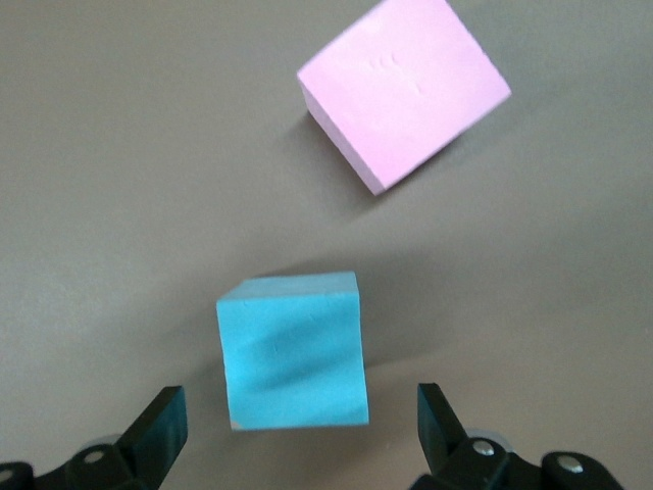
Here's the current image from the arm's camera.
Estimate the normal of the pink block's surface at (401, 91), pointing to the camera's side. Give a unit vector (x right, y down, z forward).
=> x=-0.06, y=0.09, z=-0.99
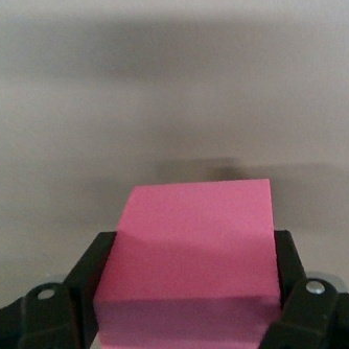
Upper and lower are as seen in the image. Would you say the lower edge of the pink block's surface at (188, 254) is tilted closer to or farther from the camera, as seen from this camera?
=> Closer.
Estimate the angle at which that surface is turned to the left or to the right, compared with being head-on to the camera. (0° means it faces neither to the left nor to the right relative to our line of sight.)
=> 12° left.
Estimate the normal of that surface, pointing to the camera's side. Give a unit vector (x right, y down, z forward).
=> x=-0.16, y=-0.82, z=-0.54
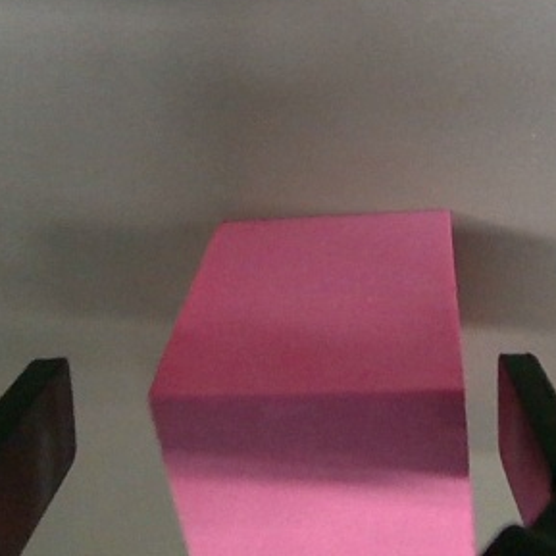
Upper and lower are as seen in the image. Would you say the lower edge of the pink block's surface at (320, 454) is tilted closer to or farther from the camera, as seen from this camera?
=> Farther.
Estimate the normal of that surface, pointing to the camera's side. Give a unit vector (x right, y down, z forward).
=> x=-0.15, y=0.56, z=-0.82
